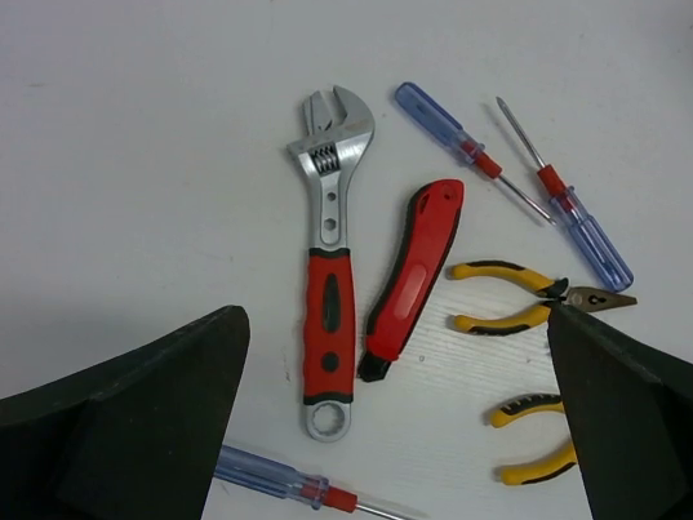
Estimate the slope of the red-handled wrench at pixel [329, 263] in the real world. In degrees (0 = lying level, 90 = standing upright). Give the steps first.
Ends: upper [331, 86]; lower [328, 440]
Axis, lower to upper (right, down, forward): x=0.00, y=-0.99, z=0.17
Up: x=0.10, y=-0.16, z=-0.98
Result: 1°
